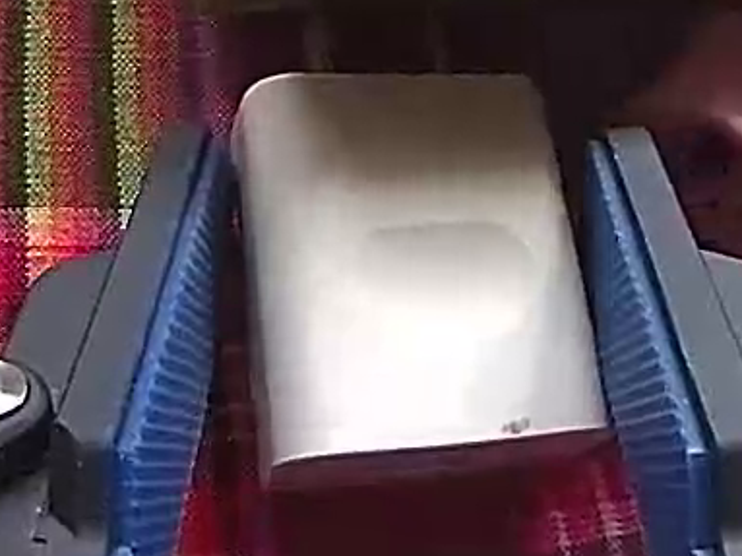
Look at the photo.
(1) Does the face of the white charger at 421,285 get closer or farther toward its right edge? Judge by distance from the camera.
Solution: Farther
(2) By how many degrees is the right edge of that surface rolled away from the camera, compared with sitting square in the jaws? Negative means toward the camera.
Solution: 9
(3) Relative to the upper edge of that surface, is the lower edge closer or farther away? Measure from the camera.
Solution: Closer
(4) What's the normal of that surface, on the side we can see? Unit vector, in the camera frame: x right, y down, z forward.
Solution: [0.15, -0.34, -0.93]
